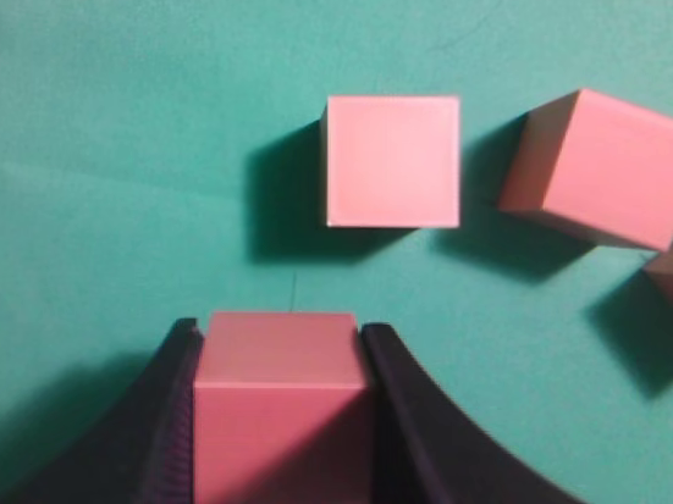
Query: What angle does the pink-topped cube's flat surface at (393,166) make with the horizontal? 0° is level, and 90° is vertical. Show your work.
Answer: Normal (right, down, forward): (0.06, 0.09, -0.99)
Up: (0.08, 0.08, -0.99)
Result: 1 degree
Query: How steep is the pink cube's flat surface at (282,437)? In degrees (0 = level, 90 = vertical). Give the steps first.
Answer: Normal (right, down, forward): (0.10, 0.32, -0.94)
Up: (0.08, 0.08, -0.99)
Result: 14 degrees
